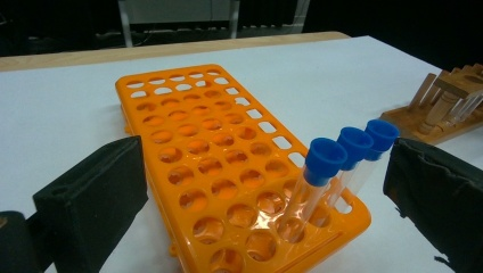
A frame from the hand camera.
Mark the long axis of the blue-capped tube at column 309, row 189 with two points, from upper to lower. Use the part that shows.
column 333, row 140 and column 285, row 240
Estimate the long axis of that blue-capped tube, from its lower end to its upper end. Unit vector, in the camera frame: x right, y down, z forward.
[0.07, -0.70, -0.71]
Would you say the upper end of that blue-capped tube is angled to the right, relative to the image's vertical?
yes
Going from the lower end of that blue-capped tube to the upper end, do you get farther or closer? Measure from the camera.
closer
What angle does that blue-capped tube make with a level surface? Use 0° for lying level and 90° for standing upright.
85 degrees
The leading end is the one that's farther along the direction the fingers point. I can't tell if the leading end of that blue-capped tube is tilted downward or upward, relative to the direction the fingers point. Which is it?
down
